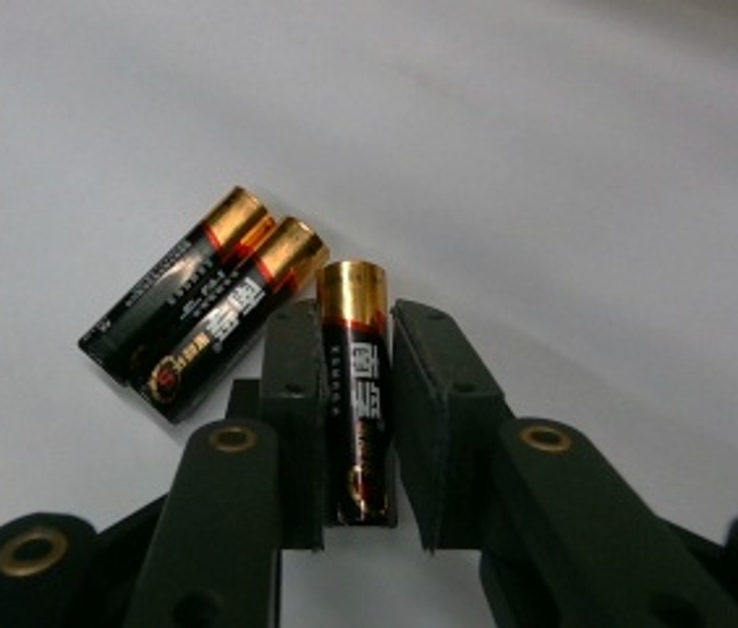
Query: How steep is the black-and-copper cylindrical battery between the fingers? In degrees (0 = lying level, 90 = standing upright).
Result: 4 degrees
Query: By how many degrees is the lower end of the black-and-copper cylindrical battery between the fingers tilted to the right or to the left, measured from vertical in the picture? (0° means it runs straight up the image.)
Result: 1 degree right
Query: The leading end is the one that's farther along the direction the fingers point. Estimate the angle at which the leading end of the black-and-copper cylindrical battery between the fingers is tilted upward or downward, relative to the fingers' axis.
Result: 51 degrees up
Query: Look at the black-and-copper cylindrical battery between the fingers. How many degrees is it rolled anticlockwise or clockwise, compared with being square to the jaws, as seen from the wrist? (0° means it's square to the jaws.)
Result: 0 degrees
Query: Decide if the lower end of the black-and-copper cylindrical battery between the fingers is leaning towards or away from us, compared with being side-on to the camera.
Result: towards
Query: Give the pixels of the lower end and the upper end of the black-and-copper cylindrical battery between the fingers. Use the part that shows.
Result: (x=360, y=524) and (x=354, y=262)
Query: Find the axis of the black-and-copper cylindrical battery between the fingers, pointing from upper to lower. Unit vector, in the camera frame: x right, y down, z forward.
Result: (0.03, 0.93, -0.36)
